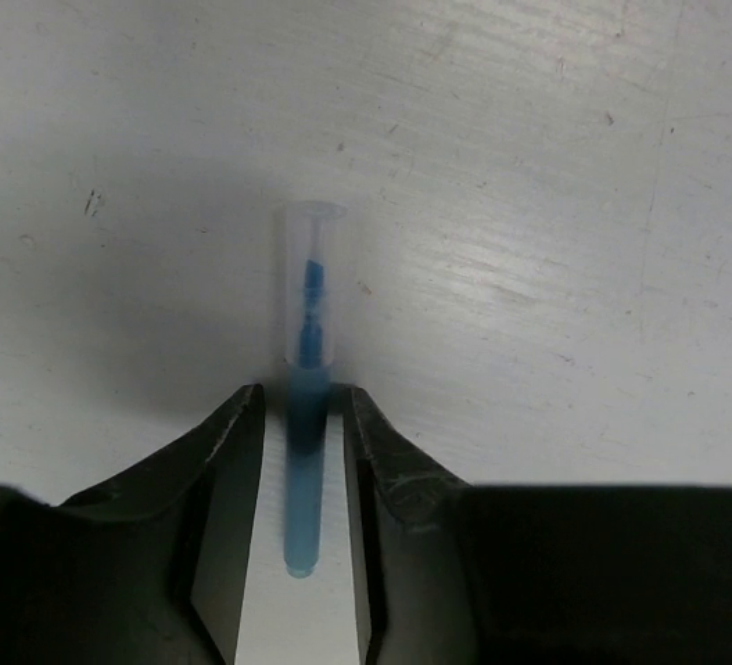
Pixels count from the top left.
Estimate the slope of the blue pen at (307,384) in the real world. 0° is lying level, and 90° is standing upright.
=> 3°
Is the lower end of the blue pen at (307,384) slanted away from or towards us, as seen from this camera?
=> away from us
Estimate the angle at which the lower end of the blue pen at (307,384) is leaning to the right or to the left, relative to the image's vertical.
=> to the left by 1°
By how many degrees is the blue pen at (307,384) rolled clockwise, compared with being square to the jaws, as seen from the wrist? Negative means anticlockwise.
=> 2
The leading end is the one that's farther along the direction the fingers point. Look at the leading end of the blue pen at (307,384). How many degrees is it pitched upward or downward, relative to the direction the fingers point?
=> upward by 66°
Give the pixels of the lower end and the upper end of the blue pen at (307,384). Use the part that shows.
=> (302,577) and (312,201)
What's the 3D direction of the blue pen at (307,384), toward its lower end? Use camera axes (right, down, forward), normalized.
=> x=-0.07, y=0.90, z=0.43
